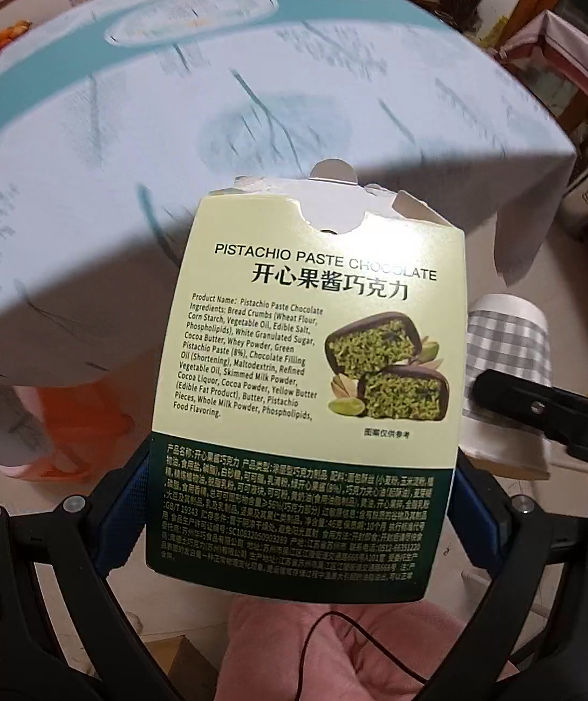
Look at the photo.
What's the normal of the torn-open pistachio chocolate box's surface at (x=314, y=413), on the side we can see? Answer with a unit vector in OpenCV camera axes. (-0.04, -0.14, -0.99)
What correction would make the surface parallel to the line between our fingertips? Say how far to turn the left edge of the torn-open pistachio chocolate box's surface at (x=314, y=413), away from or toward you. Turn it 2 deg toward me
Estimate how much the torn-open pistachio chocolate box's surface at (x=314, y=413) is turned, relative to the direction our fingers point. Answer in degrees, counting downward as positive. -24
